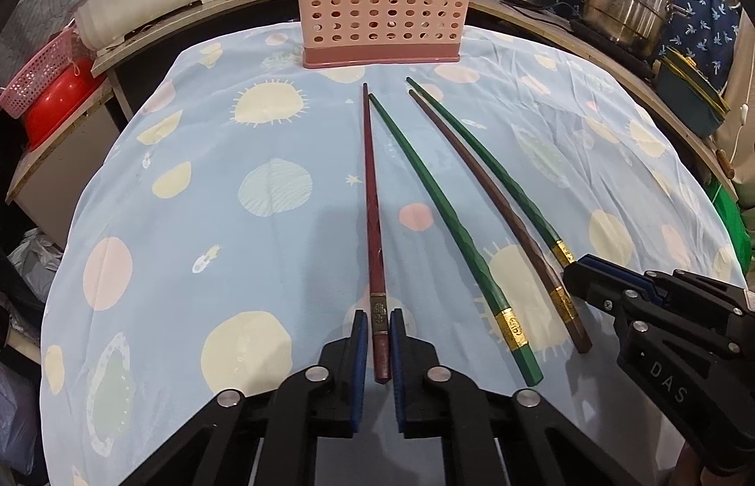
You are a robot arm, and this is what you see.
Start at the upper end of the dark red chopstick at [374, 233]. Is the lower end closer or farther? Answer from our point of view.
closer
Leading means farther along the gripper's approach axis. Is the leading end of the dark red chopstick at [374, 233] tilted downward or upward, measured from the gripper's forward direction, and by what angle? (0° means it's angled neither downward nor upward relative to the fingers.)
upward by 42°
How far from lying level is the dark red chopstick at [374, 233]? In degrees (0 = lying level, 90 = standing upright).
1°
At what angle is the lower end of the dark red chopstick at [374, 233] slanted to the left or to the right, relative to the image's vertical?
to the right by 4°
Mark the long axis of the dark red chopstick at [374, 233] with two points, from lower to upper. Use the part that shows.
[384, 384] and [364, 83]
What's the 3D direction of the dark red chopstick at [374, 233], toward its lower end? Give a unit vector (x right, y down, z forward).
x=0.06, y=0.84, z=-0.54
